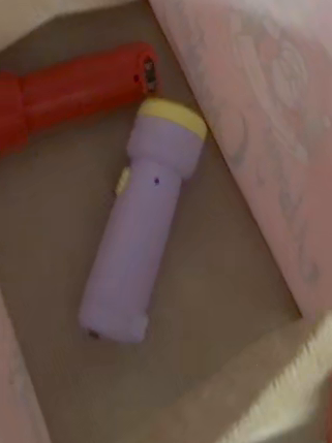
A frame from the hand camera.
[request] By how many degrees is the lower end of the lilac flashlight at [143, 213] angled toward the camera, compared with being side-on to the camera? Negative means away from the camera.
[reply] 9
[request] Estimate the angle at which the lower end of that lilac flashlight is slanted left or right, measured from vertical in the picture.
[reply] 17° left
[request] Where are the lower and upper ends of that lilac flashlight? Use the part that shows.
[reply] [105, 338] and [176, 103]
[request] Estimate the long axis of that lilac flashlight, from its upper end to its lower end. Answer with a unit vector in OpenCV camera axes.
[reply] [-0.30, 0.94, -0.15]
